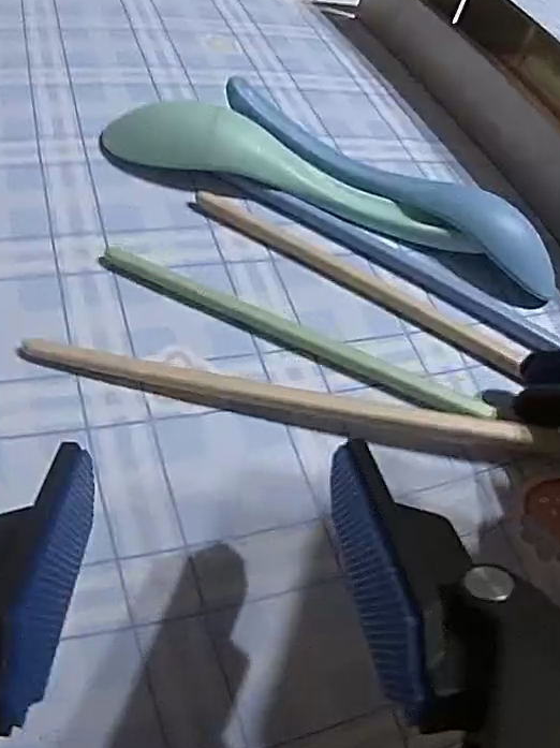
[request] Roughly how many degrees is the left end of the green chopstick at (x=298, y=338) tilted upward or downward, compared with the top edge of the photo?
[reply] 23 degrees up
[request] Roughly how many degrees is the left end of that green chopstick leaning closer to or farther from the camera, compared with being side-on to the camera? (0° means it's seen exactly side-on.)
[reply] 3 degrees closer
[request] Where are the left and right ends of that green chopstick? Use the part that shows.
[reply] (x=102, y=254) and (x=493, y=422)
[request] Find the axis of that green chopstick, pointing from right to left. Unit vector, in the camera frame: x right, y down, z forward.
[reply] x=-0.92, y=-0.39, z=-0.05
